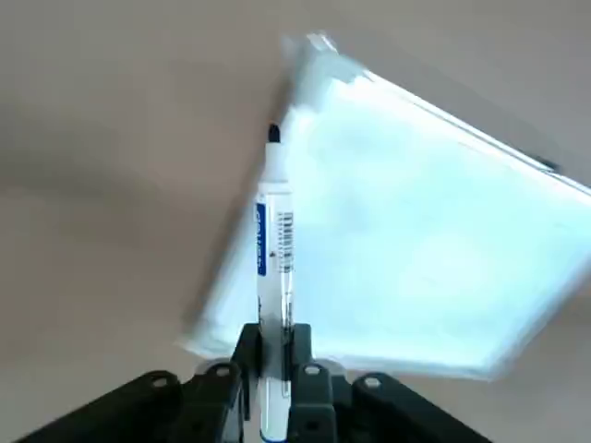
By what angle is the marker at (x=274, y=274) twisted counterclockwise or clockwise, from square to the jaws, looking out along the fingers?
0 degrees.
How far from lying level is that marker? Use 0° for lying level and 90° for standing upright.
28 degrees.
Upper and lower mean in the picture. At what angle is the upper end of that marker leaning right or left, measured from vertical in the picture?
0 degrees.
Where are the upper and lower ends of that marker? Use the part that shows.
(x=274, y=124) and (x=275, y=442)
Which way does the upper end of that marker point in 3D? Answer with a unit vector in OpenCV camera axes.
[0.00, -1.00, -0.02]
